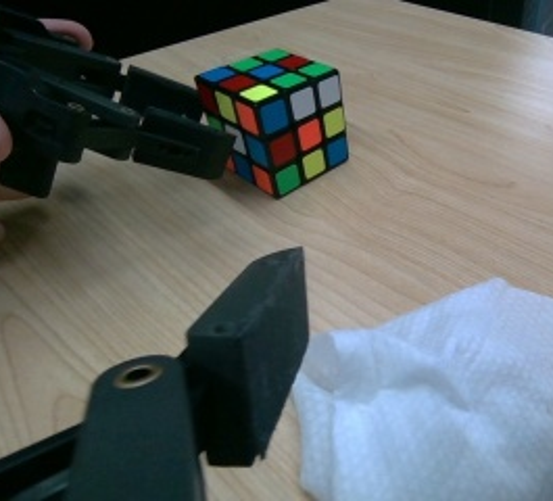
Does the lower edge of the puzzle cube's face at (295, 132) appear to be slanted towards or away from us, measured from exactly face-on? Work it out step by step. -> Normal (right, down, forward): (0.58, 0.43, -0.69)
Result: away
